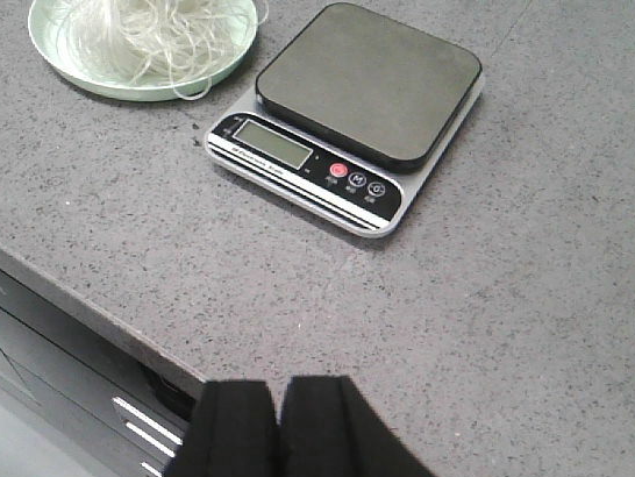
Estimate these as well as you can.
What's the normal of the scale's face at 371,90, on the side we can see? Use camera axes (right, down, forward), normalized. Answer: x=0.15, y=-0.58, z=-0.80
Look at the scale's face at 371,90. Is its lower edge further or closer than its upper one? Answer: Closer
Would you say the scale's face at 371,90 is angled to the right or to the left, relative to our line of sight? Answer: Right
